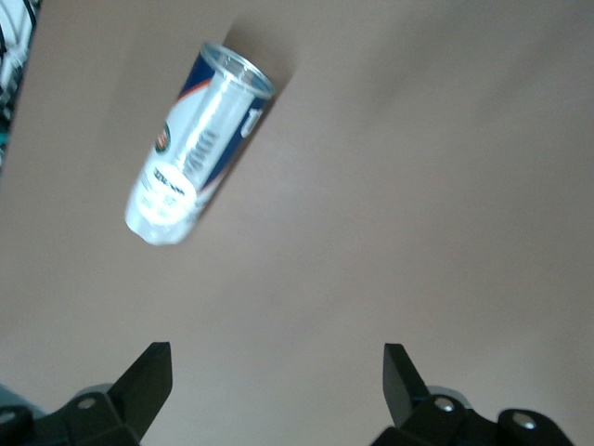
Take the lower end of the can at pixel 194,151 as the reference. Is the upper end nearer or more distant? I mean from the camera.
Nearer
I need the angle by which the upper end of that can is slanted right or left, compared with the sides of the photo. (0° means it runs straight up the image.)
Right by 27°
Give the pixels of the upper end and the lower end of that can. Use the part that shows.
243,57 and 148,242
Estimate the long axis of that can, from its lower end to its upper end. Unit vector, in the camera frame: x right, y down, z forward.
[0.54, -0.70, -0.47]
